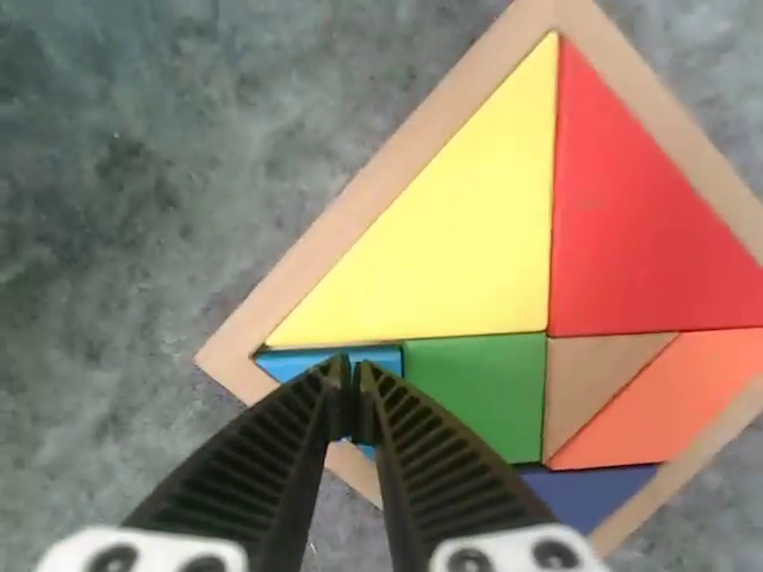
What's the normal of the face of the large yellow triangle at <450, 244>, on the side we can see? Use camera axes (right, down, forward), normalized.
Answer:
x=0.05, y=0.20, z=-0.98
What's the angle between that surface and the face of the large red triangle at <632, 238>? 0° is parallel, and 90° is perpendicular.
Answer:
3°
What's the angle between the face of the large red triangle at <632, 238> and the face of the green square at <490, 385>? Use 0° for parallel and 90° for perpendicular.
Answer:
3°
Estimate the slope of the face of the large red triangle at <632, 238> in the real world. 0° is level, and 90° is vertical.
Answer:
1°
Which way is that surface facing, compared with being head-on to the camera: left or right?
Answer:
right
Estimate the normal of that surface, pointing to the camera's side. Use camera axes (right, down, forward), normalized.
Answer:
x=0.10, y=0.20, z=-0.98
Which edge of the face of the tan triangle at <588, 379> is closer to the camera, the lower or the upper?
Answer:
the upper edge
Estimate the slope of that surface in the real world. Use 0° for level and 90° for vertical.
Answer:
0°
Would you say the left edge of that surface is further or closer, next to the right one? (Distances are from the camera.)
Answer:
closer
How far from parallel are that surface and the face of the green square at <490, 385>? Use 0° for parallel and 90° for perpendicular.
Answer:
2°
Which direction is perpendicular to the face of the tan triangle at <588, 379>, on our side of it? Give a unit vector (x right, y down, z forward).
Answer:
x=0.08, y=0.20, z=-0.98
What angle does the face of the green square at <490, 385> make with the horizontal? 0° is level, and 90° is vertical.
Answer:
2°
